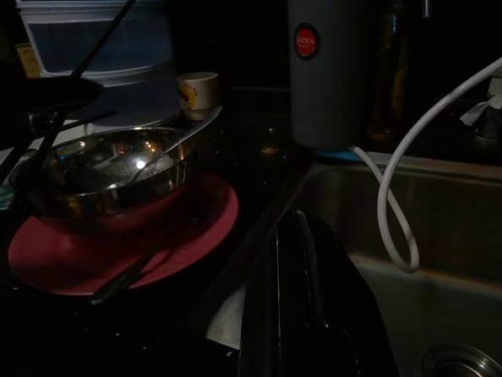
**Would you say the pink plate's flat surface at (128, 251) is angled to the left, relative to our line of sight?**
yes

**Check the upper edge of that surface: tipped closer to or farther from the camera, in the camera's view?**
farther from the camera

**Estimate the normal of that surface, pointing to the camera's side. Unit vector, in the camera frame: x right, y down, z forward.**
x=-0.11, y=-0.87, z=-0.48

